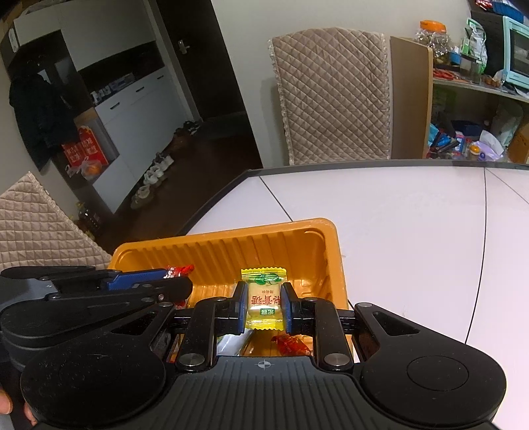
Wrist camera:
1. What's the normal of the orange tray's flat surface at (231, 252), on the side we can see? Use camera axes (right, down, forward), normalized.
(-0.12, 0.50, -0.86)
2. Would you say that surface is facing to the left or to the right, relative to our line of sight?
Left
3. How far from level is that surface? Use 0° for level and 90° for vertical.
75°
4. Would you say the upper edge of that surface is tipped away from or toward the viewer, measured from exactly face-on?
Toward
